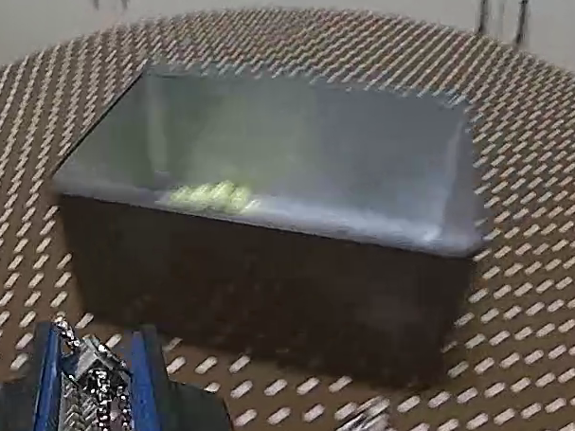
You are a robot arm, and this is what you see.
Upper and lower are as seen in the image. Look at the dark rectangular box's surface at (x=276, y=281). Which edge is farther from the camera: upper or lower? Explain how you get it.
Normal (right, down, forward): (-0.20, 0.60, -0.78)
Result: The lower edge.
